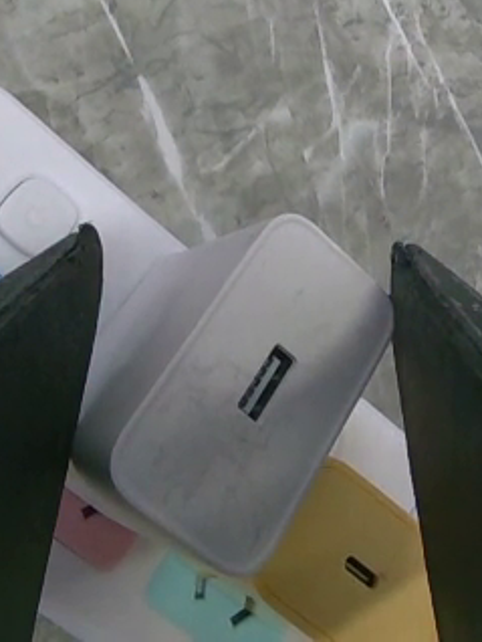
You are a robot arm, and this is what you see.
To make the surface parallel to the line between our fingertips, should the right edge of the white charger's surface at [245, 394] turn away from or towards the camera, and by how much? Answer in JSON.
{"turn": "towards", "degrees": 24}
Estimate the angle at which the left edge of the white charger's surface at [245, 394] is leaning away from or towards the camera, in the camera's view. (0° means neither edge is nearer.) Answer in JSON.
{"direction": "towards", "degrees": 22}
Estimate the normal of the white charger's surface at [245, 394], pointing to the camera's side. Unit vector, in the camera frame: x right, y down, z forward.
x=0.37, y=-0.02, z=-0.93
